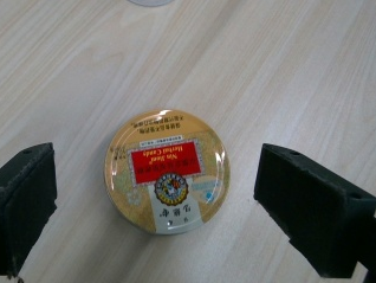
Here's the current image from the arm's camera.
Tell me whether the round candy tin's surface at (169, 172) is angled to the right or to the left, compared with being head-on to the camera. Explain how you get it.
Normal (right, down, forward): (0.21, -0.27, -0.94)
Result: right
